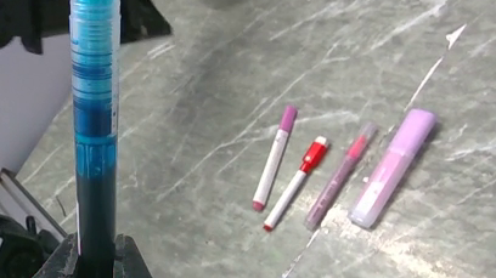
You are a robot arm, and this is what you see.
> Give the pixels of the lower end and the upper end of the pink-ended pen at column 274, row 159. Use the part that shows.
column 256, row 210 and column 292, row 105
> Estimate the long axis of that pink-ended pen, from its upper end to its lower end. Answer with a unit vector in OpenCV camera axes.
[-0.30, 0.89, -0.35]
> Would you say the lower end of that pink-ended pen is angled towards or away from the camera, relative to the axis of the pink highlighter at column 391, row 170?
Towards the camera.
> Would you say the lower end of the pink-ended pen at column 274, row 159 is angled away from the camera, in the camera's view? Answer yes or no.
No.
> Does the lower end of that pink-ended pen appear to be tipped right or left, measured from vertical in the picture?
Left.
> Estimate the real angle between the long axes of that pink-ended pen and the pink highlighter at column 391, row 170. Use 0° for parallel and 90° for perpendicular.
15 degrees.
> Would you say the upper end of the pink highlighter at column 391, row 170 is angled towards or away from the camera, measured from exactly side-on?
Away from the camera.
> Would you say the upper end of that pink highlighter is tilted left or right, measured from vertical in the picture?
Right.
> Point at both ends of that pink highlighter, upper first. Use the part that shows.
column 426, row 111 and column 358, row 225
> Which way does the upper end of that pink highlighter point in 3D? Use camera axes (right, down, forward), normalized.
[0.48, -0.87, 0.14]
